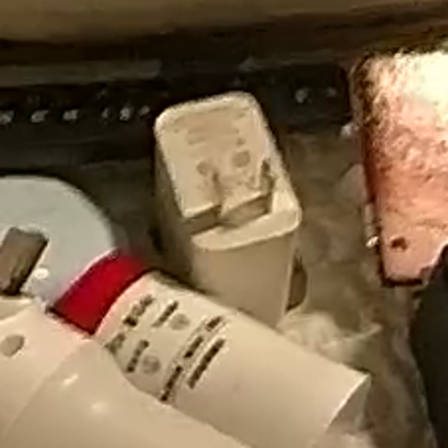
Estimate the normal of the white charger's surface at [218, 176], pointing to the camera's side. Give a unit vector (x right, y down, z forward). [0.02, -0.58, -0.82]
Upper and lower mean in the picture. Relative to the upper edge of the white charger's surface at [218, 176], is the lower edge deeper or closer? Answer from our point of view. Closer
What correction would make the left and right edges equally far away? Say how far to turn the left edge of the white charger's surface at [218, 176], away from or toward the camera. Turn it away from the camera by 1°
